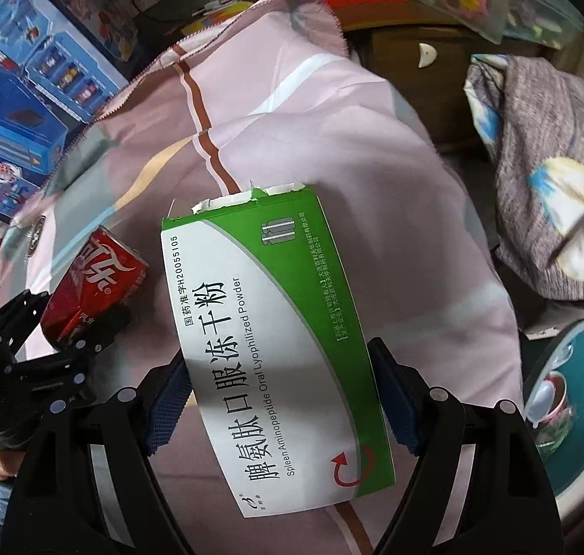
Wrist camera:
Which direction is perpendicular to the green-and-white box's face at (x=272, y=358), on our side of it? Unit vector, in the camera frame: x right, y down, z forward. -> (0.05, -0.20, -0.98)
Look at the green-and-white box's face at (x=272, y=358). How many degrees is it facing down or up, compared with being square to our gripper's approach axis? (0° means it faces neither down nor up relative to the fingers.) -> 27° up
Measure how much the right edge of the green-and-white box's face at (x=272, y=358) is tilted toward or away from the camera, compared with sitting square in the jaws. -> 1° away
